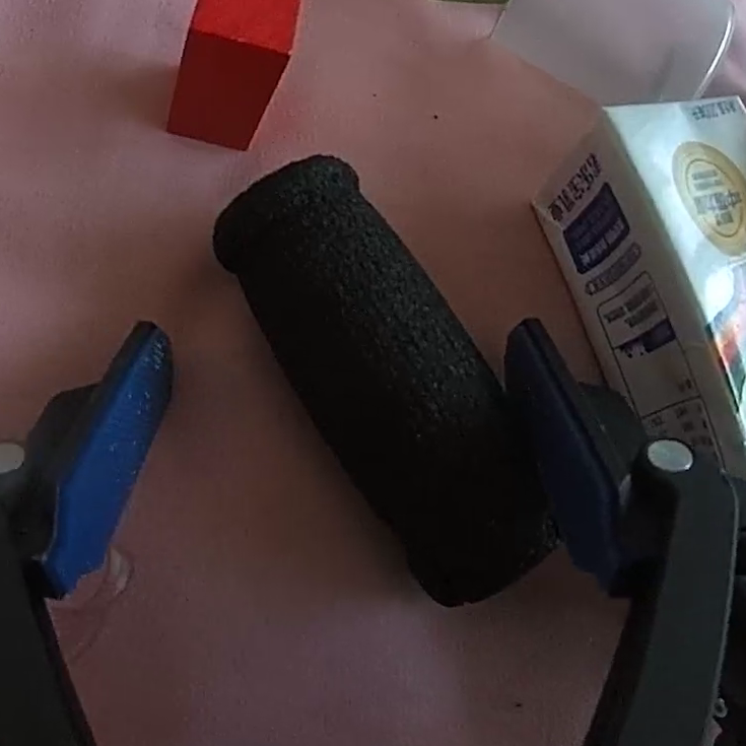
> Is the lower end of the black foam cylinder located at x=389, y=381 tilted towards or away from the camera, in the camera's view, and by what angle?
Towards by 2°
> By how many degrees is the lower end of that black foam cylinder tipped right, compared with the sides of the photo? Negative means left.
30
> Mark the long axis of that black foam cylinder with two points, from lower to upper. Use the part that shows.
x=511, y=585 and x=271, y=172
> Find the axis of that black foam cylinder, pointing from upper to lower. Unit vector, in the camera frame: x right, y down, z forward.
(0.49, 0.87, -0.05)
